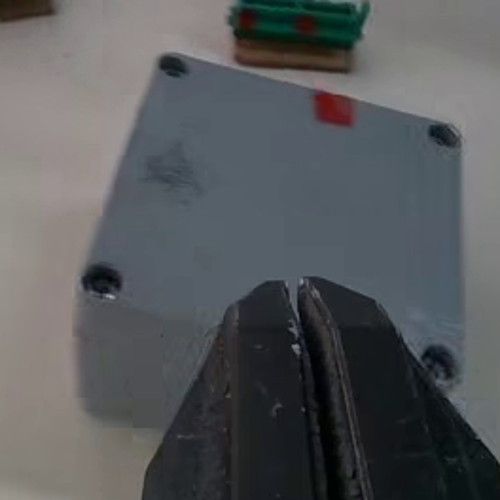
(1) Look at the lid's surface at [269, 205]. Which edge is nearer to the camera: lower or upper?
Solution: the lower edge
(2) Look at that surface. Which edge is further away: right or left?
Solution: the right edge
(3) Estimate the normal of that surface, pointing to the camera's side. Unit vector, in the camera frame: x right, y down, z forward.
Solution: [0.19, -0.55, -0.81]
